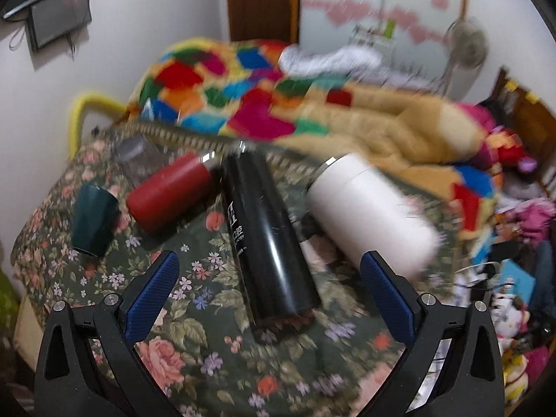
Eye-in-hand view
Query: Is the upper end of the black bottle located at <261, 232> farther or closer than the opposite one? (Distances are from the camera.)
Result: farther
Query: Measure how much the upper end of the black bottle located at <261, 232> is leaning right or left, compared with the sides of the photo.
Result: left by 18 degrees
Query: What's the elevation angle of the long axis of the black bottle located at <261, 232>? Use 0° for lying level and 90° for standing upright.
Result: 2 degrees
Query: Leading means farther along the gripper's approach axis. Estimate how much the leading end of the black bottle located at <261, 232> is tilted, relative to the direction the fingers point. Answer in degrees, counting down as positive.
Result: -39
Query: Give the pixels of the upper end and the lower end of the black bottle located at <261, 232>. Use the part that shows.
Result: <234, 144> and <290, 318>
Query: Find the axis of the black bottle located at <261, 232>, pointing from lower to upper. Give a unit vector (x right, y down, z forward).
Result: [-0.31, -0.81, 0.49]
